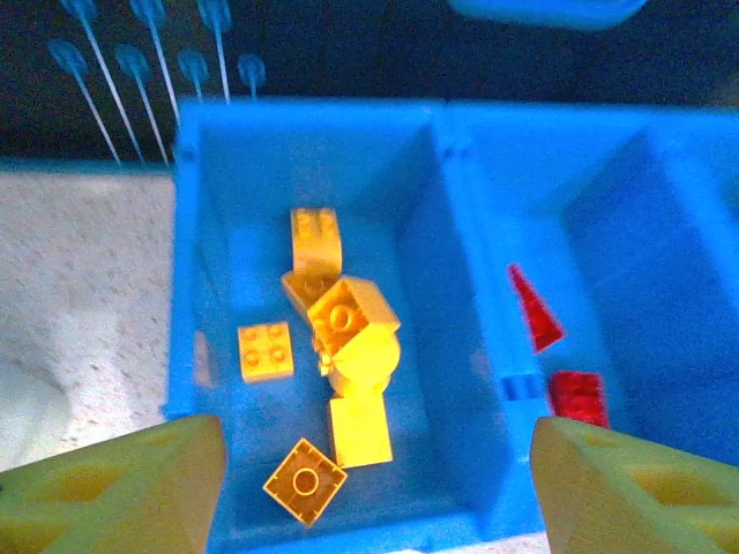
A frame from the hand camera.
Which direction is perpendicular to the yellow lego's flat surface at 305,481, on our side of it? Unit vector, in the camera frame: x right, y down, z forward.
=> (0.24, -0.50, -0.83)
